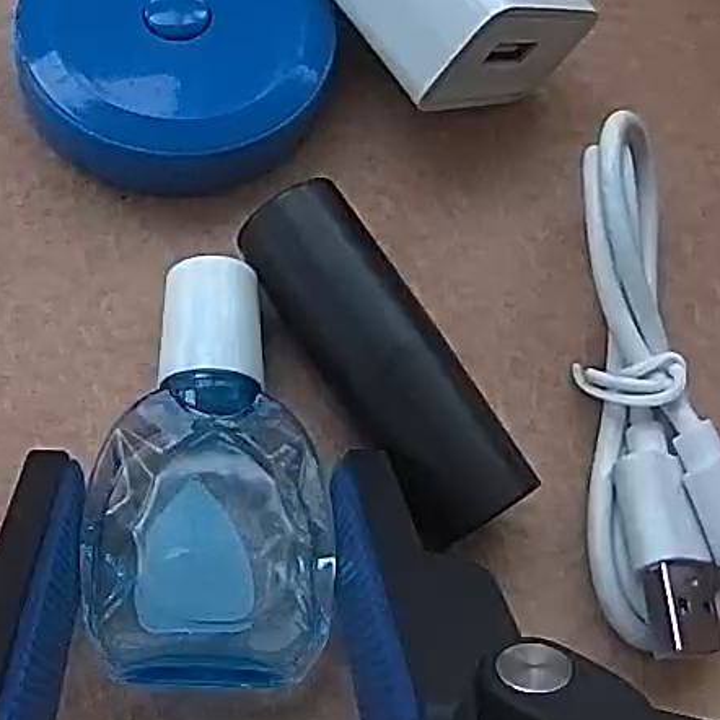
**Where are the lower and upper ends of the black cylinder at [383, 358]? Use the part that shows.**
[493, 518] and [272, 199]

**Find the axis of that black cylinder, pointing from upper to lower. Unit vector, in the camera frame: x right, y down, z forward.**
[0.55, 0.80, -0.25]

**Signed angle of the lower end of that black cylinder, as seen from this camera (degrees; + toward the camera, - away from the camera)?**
14

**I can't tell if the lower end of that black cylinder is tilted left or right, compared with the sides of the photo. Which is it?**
Right

